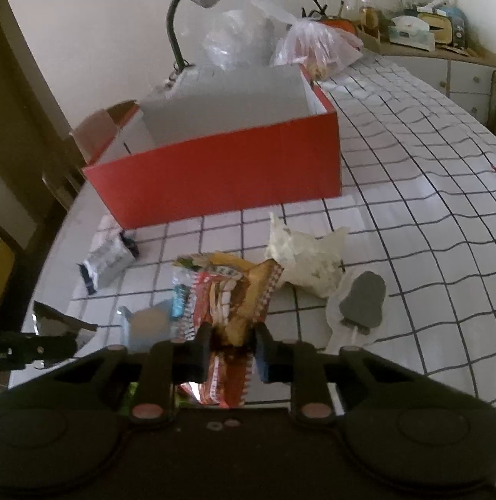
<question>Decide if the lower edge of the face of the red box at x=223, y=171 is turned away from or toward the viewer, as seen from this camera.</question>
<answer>Away</answer>
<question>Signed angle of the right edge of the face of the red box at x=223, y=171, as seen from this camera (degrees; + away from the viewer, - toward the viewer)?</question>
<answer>-4</answer>
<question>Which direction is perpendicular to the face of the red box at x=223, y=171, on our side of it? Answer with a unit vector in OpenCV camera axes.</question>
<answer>x=-0.01, y=0.81, z=-0.59</answer>
